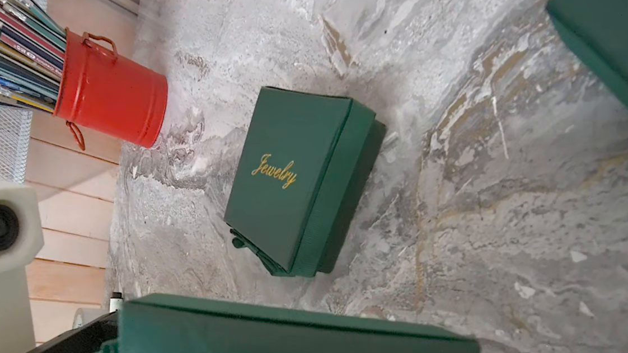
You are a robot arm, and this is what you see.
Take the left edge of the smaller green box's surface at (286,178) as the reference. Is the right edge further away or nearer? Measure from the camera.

nearer

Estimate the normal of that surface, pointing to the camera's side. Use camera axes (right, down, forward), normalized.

x=-0.73, y=-0.27, z=-0.63

